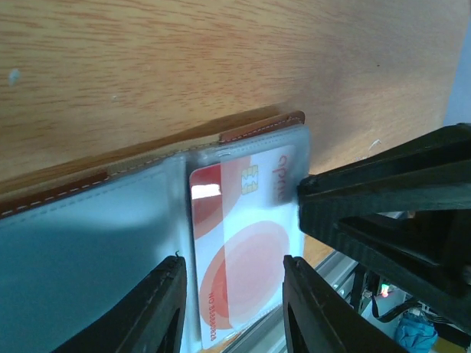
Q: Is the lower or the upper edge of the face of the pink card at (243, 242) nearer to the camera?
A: the upper edge
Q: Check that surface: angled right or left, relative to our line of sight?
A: right
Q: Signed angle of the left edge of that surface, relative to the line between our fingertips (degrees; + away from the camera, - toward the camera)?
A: -40
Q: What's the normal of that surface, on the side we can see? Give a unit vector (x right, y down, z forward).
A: x=0.64, y=0.27, z=-0.72
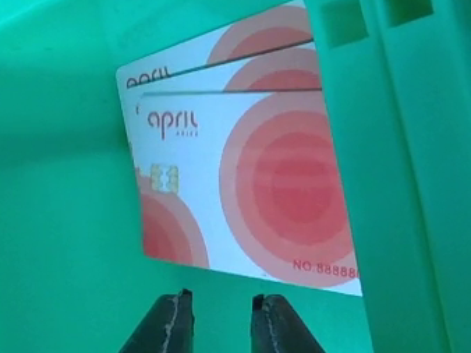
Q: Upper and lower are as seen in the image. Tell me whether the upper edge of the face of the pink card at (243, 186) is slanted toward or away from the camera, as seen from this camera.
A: toward the camera
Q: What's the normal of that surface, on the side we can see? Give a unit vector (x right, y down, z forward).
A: x=-0.53, y=0.11, z=-0.84
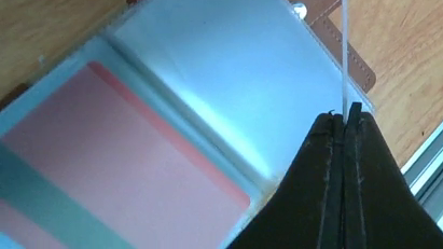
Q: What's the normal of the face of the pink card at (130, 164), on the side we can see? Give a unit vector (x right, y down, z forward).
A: x=0.26, y=0.12, z=-0.96
